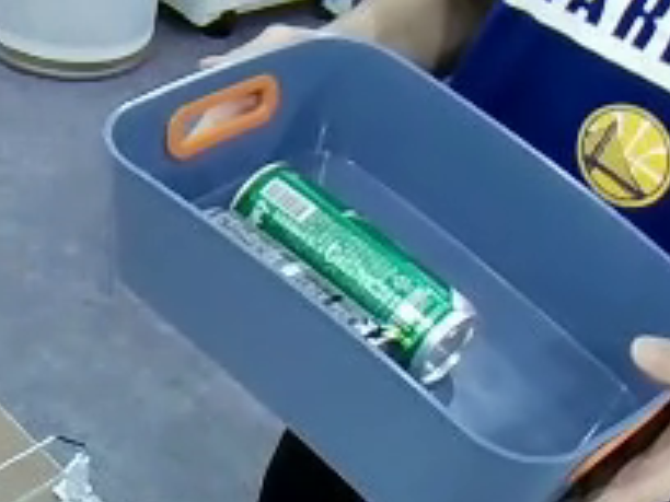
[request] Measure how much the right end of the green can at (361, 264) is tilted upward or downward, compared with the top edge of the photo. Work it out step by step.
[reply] Ends: right (467, 355); left (252, 178)
Result: downward by 39°
